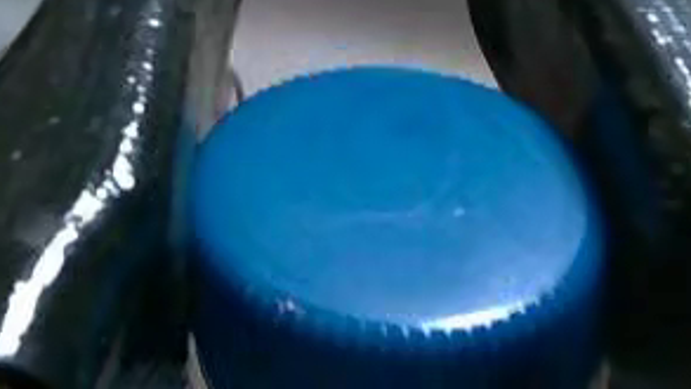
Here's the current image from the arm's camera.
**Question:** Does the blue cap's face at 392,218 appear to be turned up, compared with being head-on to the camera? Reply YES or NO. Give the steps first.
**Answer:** Normal (right, down, forward): (0.03, -0.63, -0.77)
Result: YES

